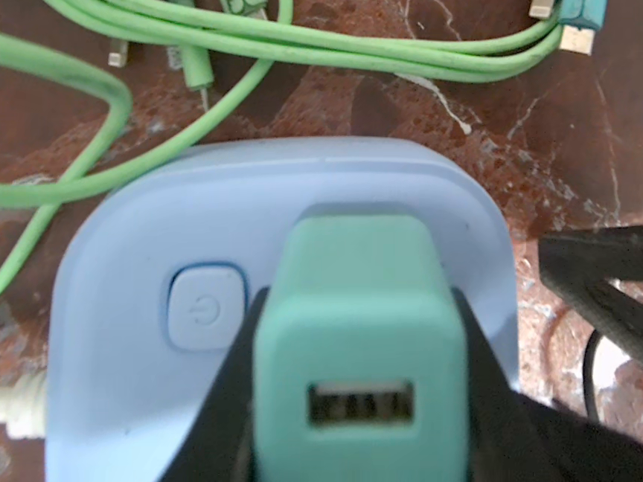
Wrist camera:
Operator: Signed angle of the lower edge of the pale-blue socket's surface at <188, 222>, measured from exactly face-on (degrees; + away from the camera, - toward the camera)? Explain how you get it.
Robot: Normal (right, down, forward): (0.09, 0.33, -0.94)
Result: 17
